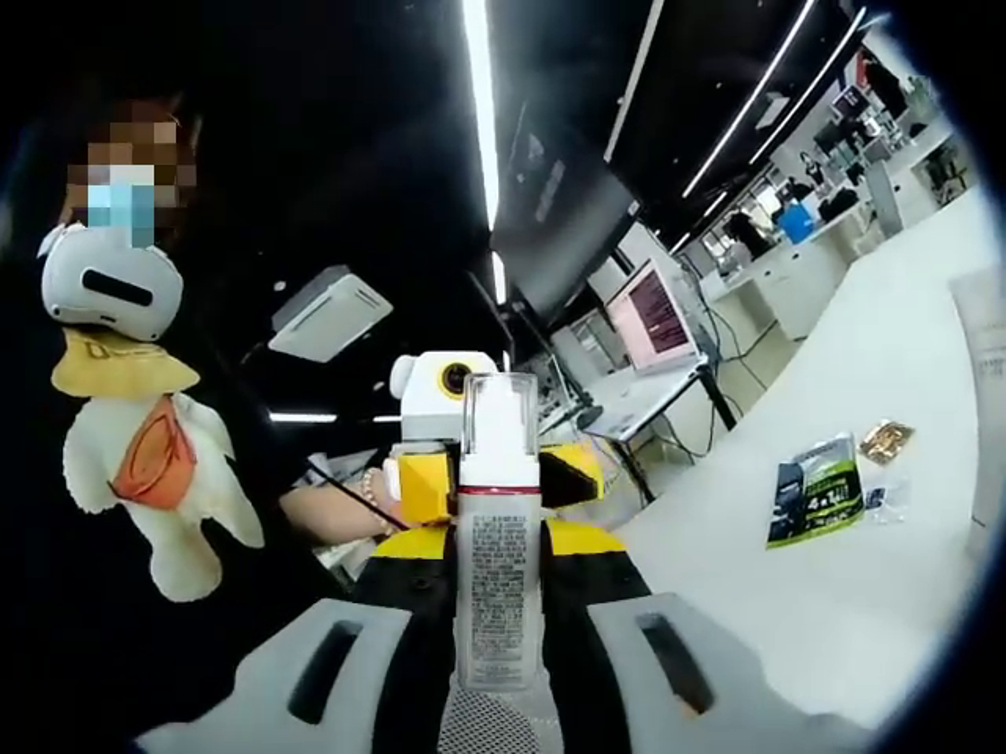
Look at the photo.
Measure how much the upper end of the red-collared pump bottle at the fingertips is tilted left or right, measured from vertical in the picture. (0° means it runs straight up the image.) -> 0°.
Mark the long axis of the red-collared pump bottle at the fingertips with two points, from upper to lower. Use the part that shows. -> (498, 374) and (498, 692)
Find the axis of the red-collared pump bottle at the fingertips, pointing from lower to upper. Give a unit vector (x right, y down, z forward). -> x=0.00, y=-0.94, z=0.34
